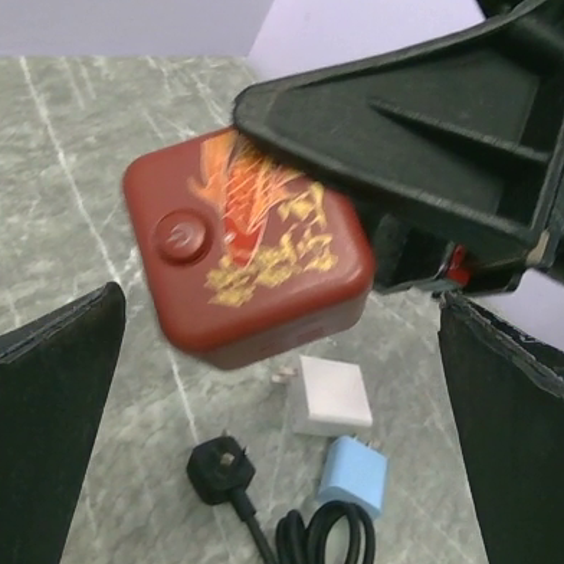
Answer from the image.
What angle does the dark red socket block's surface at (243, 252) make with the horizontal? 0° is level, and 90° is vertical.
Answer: 46 degrees.
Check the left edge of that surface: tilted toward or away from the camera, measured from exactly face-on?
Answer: Away.
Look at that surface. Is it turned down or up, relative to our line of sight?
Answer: Up.
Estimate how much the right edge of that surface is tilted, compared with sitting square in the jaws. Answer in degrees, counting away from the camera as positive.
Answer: -4
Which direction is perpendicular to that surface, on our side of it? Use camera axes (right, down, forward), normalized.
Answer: (-0.10, -0.18, -0.98)
